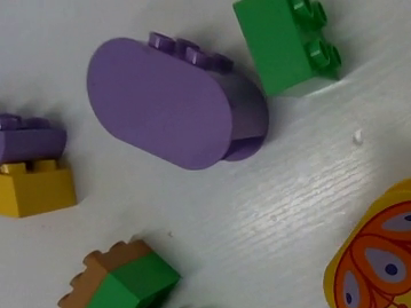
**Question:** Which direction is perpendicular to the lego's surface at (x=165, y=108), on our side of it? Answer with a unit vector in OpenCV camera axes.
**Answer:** [-0.53, 0.12, -0.84]

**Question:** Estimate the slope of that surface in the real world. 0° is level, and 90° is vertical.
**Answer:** 1 deg

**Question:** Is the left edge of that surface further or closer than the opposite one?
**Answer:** further

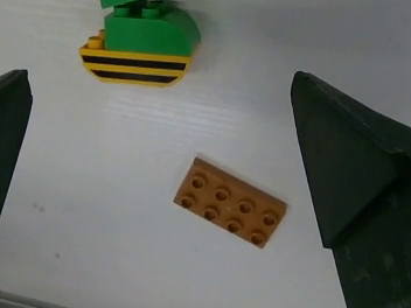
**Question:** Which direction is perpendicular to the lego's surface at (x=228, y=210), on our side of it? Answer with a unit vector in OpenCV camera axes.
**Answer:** [-0.13, 0.45, -0.88]

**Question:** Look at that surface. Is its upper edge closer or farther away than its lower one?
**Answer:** closer

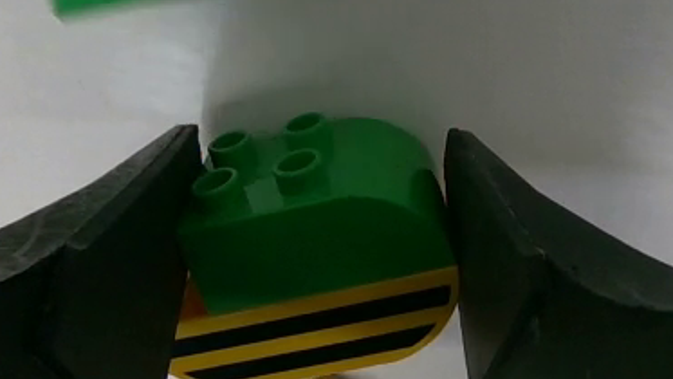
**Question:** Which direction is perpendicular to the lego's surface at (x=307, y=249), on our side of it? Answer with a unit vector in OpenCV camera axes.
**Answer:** [0.04, 0.53, -0.84]

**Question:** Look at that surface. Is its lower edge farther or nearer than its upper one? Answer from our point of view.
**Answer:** farther

